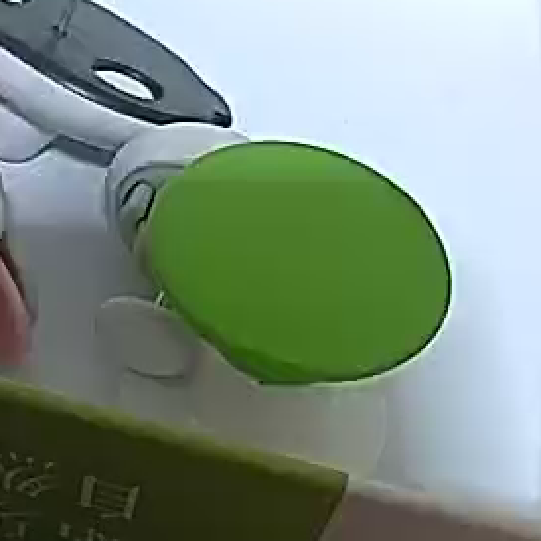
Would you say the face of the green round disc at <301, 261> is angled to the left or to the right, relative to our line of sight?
Right.

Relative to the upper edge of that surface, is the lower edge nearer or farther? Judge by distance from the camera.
Nearer.

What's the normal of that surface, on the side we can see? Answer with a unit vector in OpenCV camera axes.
x=0.24, y=-0.64, z=-0.73

